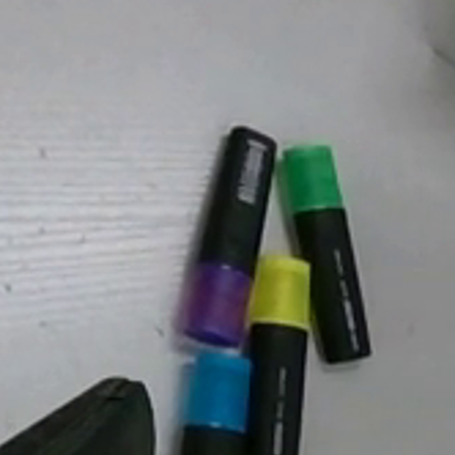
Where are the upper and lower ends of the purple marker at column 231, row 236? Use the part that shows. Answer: column 254, row 130 and column 208, row 343
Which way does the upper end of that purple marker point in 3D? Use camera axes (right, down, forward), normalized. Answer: x=0.19, y=-0.88, z=0.44
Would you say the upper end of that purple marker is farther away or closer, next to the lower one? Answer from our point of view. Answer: farther away
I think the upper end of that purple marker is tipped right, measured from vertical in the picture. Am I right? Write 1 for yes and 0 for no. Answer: 1
